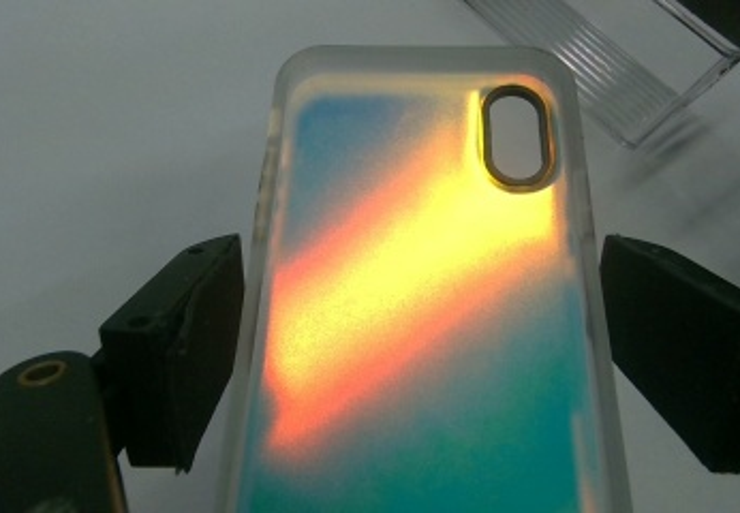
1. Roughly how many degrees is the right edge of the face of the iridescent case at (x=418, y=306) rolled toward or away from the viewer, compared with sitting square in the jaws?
2 degrees toward.
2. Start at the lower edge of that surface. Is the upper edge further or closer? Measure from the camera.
Further.
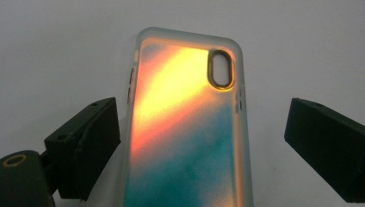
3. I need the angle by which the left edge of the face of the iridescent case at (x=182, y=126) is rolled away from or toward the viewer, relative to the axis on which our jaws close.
11 degrees toward.
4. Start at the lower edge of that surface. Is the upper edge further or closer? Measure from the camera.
Further.
